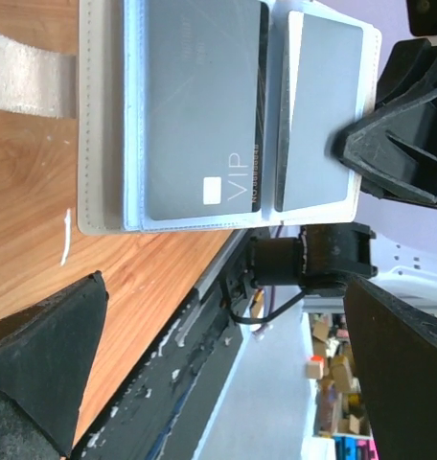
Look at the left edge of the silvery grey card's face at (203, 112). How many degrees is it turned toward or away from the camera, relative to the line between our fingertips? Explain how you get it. Normal (right, down, forward): x=0.63, y=0.16, z=-0.76
Line between the fingertips: x=1.00, y=0.01, z=-0.01
Result: 40 deg toward.
